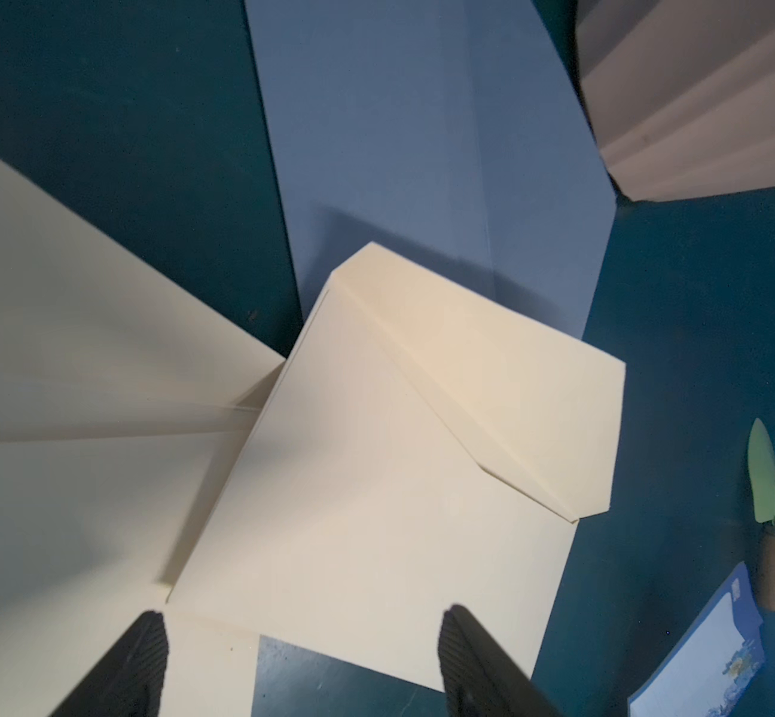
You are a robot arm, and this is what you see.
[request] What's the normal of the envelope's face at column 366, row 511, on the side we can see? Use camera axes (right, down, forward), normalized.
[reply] (0.65, 0.05, -0.76)
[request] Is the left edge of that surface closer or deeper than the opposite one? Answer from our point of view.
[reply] Closer
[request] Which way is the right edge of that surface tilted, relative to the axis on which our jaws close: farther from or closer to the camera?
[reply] Farther from the camera
